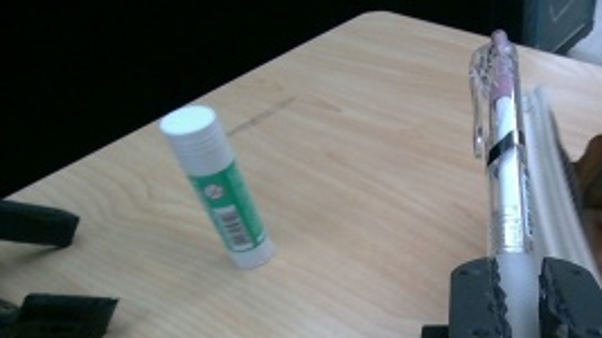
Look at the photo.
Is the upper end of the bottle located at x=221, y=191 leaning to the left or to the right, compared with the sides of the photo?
To the left.
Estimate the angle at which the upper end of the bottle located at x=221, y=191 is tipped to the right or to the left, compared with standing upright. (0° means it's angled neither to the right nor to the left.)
0 degrees.
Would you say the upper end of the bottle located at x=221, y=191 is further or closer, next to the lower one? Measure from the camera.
Closer.
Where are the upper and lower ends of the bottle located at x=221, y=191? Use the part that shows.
x=181, y=108 and x=258, y=265
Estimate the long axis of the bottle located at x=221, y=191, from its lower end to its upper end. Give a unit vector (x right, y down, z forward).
[-0.23, -0.80, -0.55]
